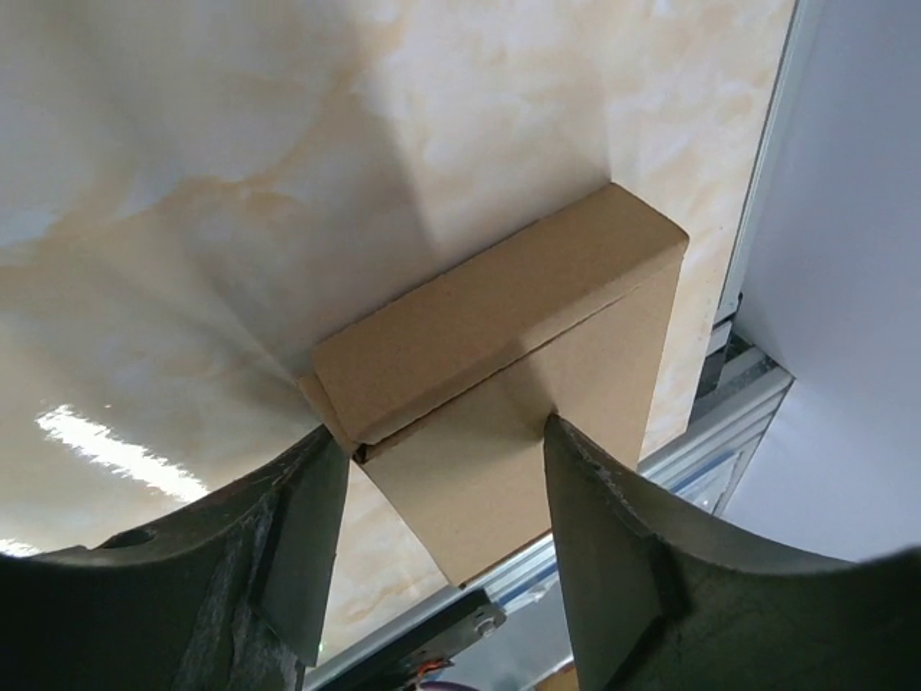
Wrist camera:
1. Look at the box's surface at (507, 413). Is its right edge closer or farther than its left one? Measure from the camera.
Farther.
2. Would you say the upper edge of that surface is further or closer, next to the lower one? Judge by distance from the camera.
Closer.
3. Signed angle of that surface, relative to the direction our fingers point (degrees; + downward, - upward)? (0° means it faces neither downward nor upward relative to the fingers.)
-6
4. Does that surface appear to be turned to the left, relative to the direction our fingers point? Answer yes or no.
No.
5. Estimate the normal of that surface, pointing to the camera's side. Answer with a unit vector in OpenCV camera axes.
x=0.50, y=0.61, z=-0.62
